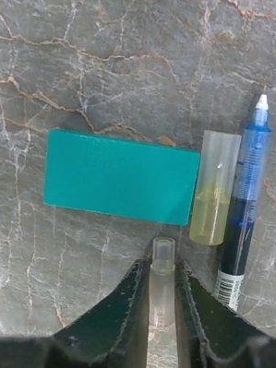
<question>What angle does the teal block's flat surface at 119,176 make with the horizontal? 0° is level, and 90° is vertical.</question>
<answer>1 degree</answer>
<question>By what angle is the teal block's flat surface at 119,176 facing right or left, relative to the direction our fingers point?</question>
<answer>right by 1 degree</answer>
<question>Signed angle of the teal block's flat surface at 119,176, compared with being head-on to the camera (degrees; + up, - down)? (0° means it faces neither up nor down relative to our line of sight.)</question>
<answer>-10</answer>
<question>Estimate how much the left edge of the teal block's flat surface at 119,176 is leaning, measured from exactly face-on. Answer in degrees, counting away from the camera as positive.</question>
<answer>6</answer>
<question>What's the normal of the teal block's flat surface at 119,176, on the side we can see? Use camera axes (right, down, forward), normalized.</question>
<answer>(-0.06, 0.19, -0.98)</answer>
